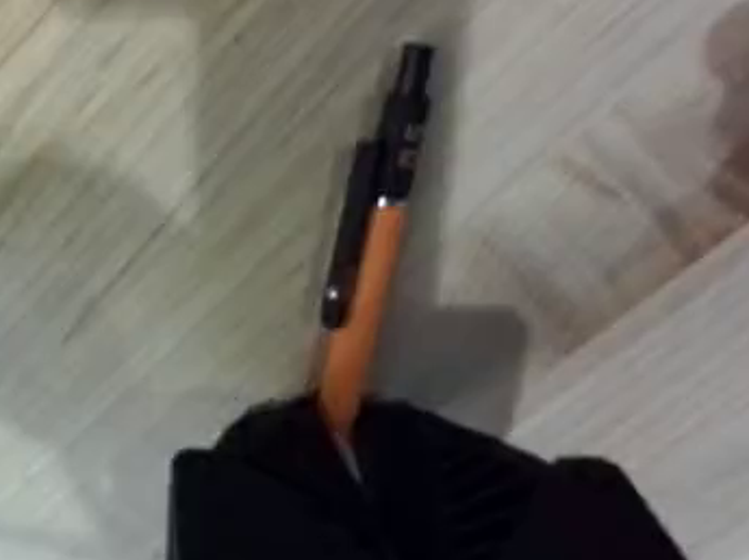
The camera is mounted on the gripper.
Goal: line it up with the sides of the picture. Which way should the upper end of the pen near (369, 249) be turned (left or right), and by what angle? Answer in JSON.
{"turn": "left", "degrees": 12}
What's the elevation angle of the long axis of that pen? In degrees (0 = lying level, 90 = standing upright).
4 deg
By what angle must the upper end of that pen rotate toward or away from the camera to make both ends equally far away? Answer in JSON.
{"turn": "away", "degrees": 11}
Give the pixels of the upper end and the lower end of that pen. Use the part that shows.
(414, 43) and (327, 437)
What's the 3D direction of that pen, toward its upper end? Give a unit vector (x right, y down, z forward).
[0.20, -0.96, -0.21]
